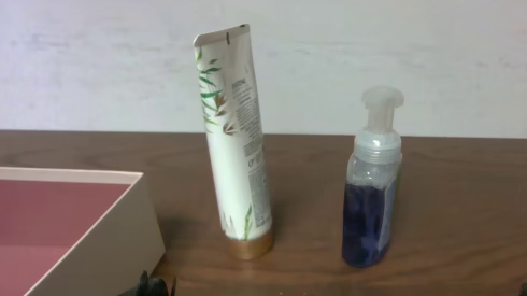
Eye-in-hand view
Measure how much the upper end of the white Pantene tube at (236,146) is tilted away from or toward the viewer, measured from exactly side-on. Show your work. Ends: upper (220,25); lower (250,258)
Axis, lower to upper (right, down, forward): x=-0.07, y=-0.93, z=-0.37
Result: toward by 23 degrees
